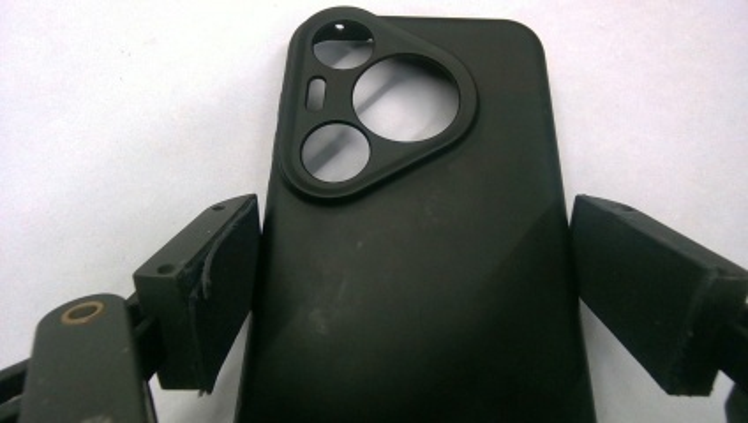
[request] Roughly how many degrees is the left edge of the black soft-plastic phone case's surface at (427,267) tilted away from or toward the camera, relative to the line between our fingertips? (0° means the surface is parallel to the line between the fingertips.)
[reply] Toward by 1°.
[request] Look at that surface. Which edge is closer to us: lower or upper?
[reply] Lower.
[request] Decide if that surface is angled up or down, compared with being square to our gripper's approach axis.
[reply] Up.
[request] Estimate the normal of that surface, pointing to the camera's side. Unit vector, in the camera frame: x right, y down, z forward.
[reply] [0.01, -0.30, -0.95]
